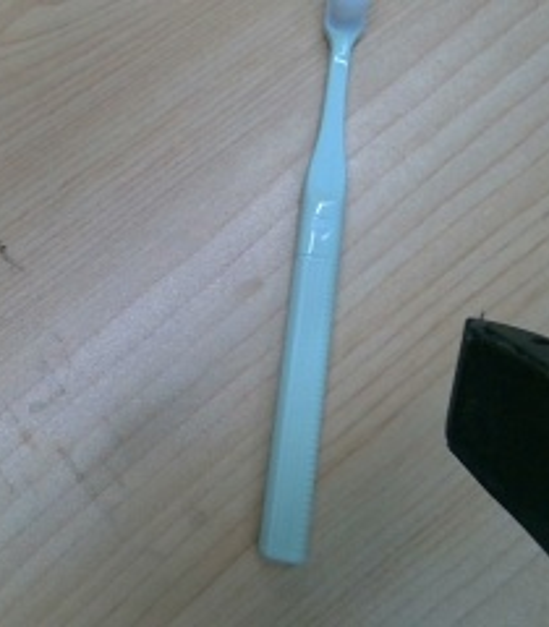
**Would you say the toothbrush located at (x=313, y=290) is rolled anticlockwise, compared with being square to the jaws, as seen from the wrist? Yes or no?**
no

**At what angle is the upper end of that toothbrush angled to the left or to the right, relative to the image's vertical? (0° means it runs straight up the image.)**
6 degrees right

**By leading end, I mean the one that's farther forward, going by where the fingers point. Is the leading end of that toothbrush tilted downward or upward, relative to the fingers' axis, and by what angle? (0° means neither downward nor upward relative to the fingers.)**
61 degrees up

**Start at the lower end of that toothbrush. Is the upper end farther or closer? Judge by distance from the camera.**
farther

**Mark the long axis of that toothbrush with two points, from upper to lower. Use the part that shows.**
(x=345, y=0) and (x=281, y=562)

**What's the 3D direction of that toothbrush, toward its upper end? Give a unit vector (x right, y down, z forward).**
(0.12, -0.97, 0.22)

